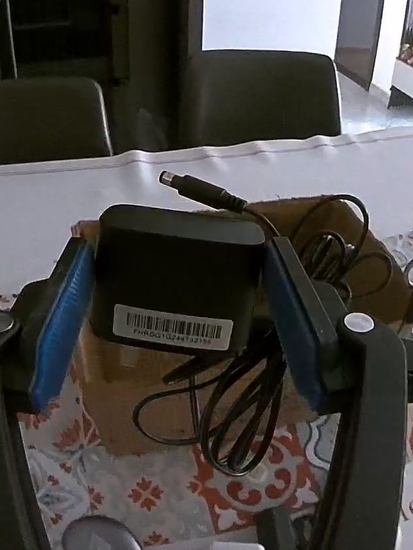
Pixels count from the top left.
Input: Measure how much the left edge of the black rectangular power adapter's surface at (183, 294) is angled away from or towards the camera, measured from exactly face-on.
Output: away by 6 degrees
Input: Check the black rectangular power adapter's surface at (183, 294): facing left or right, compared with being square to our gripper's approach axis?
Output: left
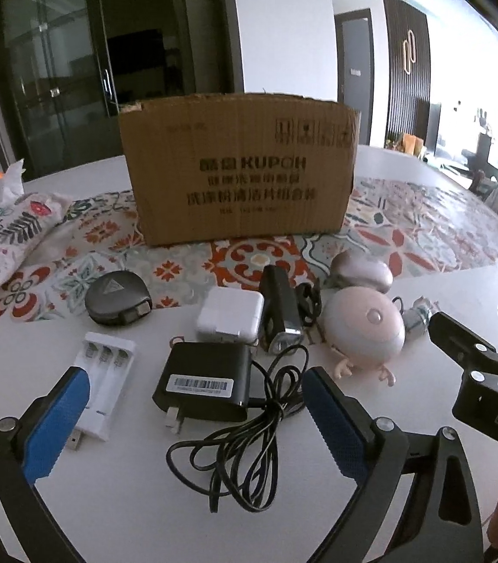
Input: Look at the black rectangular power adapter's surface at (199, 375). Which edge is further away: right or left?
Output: left
